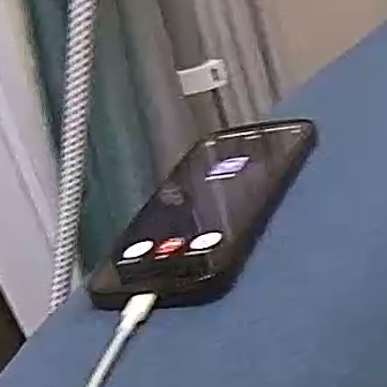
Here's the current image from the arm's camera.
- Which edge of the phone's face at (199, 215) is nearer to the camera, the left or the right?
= Right.
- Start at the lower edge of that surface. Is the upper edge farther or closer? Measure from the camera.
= Farther.
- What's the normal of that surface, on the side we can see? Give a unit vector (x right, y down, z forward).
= [-0.28, -0.87, -0.42]
